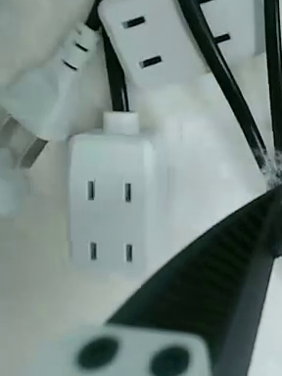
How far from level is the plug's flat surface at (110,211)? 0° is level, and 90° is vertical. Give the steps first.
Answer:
Normal (right, down, forward): (-0.29, 0.25, -0.92)
Up: (-0.29, 0.36, -0.89)
Result: 7 degrees
